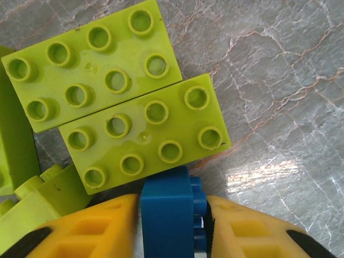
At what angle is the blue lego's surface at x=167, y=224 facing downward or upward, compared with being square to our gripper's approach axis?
Upward by 19°
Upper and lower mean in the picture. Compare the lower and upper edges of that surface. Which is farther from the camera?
The lower edge
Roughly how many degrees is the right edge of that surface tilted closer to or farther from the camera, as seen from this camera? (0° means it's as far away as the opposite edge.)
Closer to the camera by 1°
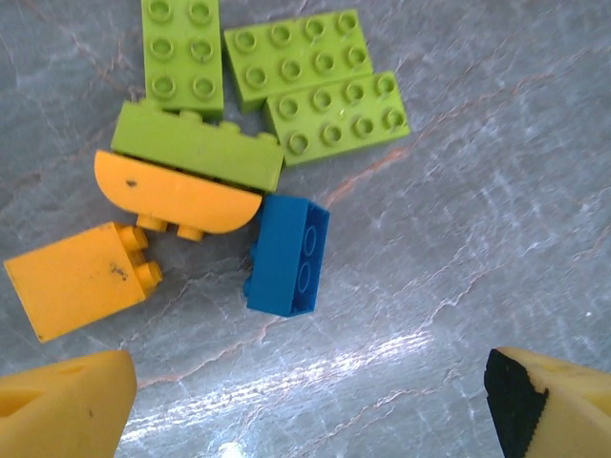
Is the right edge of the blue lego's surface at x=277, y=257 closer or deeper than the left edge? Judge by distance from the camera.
Closer
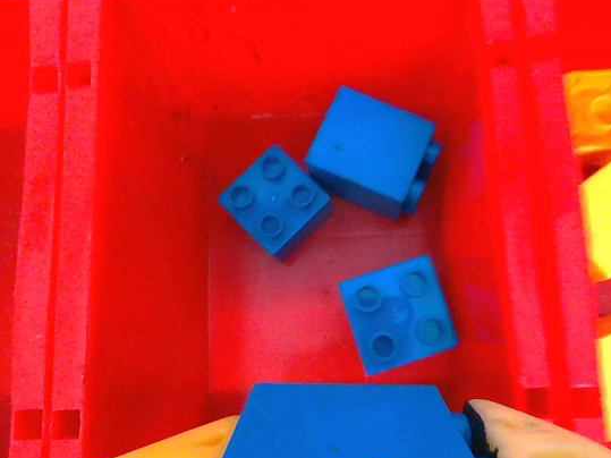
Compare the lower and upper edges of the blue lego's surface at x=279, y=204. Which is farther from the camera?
The upper edge
